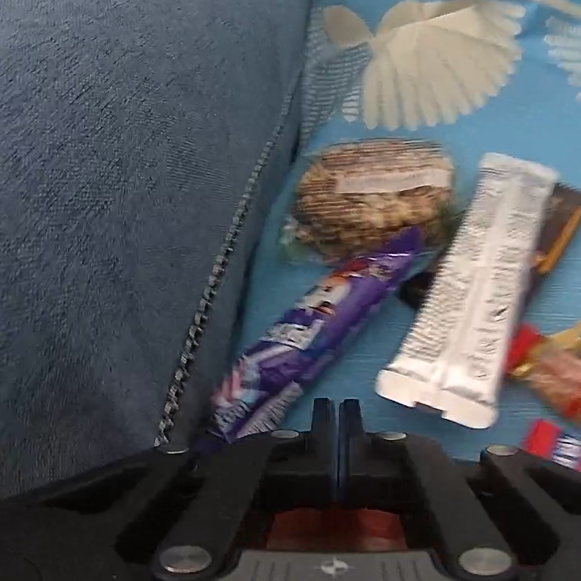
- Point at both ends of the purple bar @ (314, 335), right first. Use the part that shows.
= (421, 228) and (206, 440)
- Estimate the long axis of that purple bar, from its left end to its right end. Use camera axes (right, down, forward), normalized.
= (0.64, -0.56, 0.52)
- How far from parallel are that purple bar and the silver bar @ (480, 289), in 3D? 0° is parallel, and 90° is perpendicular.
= 11°
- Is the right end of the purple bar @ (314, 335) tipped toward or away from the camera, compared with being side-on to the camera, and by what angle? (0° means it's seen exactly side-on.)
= away by 33°
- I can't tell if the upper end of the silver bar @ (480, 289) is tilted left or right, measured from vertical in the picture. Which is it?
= right
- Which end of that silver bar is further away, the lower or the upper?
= upper
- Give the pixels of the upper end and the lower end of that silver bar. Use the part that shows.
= (526, 158) and (428, 417)
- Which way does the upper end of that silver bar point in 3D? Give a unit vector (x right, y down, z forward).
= (0.49, -0.67, 0.56)
